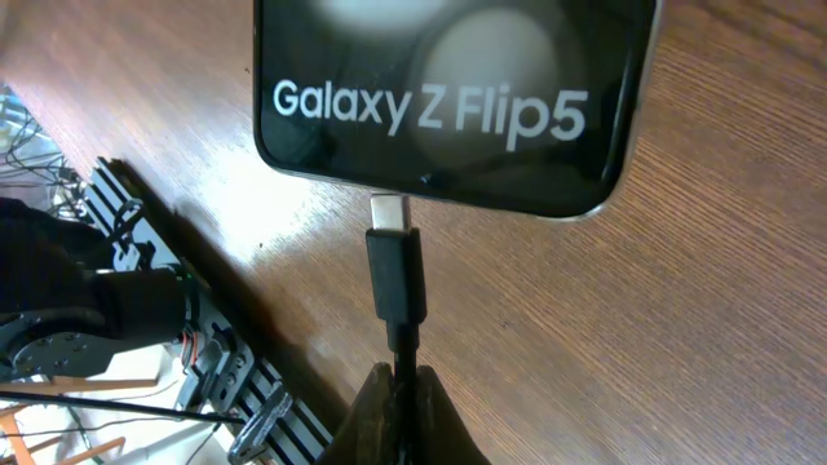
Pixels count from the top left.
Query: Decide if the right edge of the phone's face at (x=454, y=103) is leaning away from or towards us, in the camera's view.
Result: Towards.
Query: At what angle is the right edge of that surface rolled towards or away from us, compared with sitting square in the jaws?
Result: Towards by 23°.
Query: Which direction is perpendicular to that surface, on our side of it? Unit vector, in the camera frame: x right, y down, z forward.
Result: [-0.38, 0.17, -0.91]
